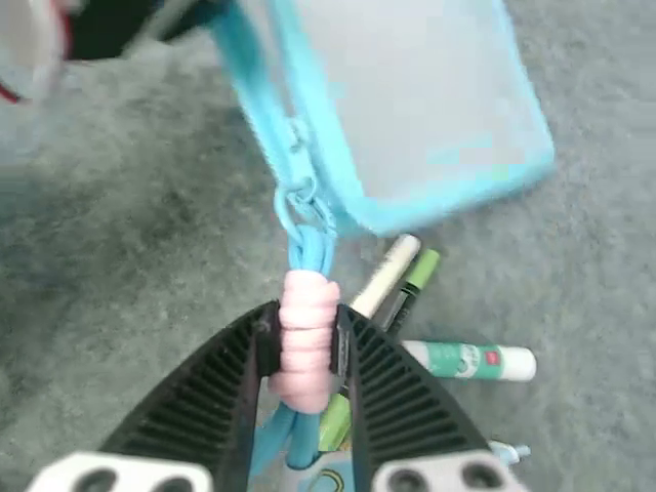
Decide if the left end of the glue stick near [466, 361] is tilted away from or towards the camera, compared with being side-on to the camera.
Towards.
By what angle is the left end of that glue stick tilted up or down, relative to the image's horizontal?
6° up.
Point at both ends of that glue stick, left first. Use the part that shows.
[402, 354] and [536, 369]
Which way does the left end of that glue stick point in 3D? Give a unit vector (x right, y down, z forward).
x=-0.96, y=-0.16, z=-0.24
